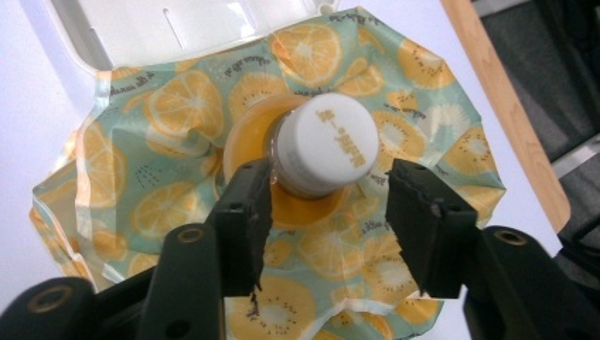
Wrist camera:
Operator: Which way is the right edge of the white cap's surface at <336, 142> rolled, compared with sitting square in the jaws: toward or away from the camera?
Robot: Away from the camera
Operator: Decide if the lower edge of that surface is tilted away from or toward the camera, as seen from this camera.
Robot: Toward the camera
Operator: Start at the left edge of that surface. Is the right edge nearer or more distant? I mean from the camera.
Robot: More distant
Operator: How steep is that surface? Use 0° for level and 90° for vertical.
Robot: 6 degrees
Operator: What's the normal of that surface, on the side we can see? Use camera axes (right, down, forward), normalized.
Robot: [0.20, -0.09, -0.98]
